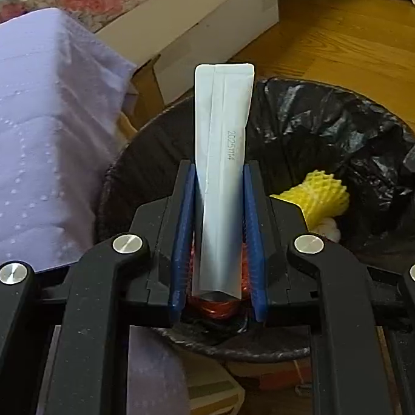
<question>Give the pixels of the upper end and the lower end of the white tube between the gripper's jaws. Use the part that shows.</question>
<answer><221, 64> and <217, 301></answer>
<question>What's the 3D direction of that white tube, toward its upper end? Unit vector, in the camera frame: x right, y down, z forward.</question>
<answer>(0.03, -0.92, 0.39)</answer>
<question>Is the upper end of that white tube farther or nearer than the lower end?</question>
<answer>farther</answer>
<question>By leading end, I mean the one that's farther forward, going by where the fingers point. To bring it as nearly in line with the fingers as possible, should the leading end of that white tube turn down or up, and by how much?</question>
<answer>turn it down by 33°</answer>
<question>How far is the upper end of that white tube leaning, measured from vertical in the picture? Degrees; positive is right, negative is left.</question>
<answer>1</answer>
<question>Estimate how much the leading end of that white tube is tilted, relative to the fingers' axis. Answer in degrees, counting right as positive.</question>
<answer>1</answer>
